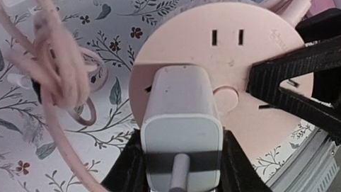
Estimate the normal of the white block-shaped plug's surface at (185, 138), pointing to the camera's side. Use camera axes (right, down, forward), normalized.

x=-0.06, y=0.42, z=-0.91

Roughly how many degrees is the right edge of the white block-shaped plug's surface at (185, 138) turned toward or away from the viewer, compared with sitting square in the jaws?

0 degrees.

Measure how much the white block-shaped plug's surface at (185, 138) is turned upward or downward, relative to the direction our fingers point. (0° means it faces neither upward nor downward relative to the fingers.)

Up by 19 degrees.

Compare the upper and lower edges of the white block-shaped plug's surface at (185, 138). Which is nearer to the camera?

Upper.

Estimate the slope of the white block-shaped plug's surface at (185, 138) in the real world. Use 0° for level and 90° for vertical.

45 degrees.

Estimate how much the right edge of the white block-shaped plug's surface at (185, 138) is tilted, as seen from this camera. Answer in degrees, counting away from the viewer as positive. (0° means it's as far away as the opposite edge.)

0

